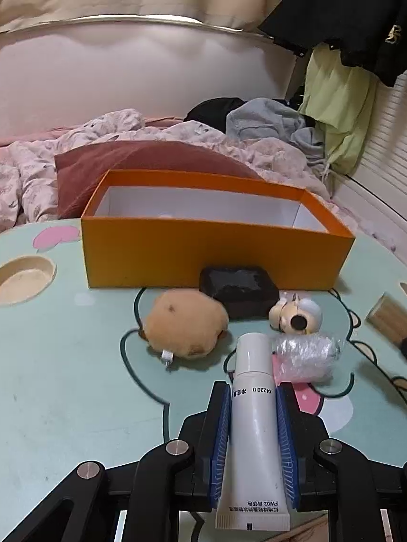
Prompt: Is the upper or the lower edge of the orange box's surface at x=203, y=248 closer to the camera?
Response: upper

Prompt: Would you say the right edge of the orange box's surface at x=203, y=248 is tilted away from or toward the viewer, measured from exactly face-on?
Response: away

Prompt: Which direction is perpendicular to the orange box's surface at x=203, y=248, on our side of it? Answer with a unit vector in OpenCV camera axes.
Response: x=0.12, y=0.61, z=-0.78

